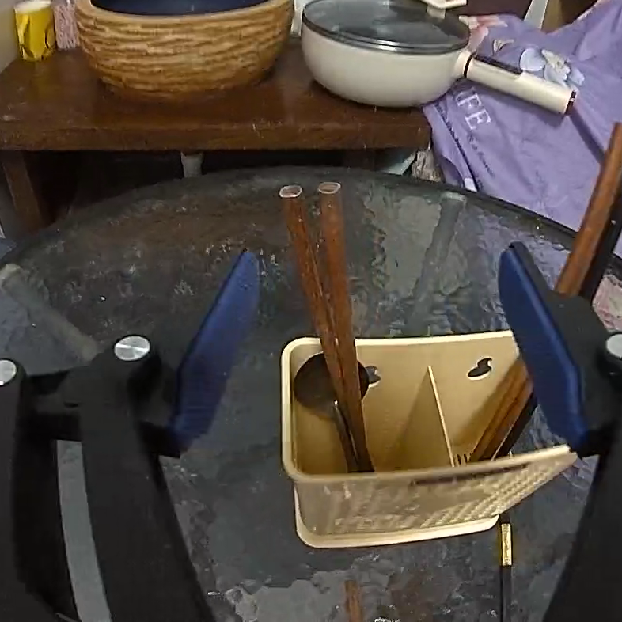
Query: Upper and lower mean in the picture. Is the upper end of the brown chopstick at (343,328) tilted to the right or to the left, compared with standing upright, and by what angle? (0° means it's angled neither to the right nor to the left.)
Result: 10 degrees to the left
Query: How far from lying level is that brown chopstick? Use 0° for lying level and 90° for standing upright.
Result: 79 degrees
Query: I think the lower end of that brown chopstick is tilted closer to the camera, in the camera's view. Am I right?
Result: No
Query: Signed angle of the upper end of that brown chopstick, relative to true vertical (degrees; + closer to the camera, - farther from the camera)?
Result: -5
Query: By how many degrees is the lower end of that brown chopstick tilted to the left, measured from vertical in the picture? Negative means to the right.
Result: -8
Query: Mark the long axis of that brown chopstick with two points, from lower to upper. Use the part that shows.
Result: (364,471) and (326,182)
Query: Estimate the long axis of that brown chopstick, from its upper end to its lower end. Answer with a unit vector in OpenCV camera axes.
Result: (0.12, 0.72, 0.69)
